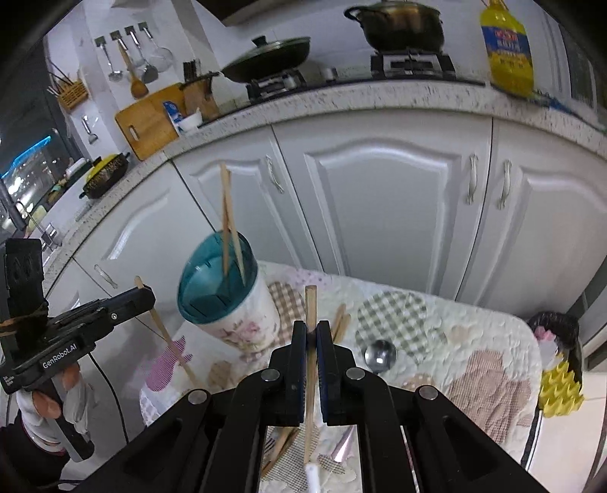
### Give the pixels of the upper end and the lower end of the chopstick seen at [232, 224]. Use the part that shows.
[222, 162] and [245, 284]

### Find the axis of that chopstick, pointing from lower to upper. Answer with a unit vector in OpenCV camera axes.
x=-0.11, y=-0.94, z=-0.32

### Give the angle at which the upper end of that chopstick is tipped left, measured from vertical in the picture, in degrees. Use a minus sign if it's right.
11

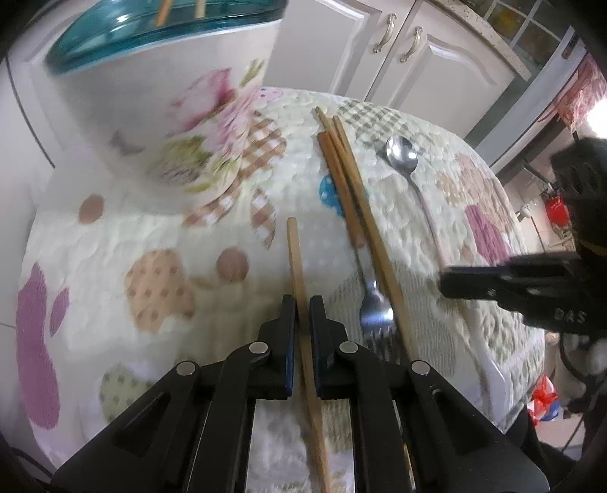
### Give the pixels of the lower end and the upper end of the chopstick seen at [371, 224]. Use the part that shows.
[407, 348] and [319, 106]

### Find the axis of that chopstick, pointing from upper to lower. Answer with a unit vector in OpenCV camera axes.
x=0.22, y=0.91, z=-0.35

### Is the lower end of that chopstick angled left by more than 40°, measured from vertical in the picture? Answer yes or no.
no

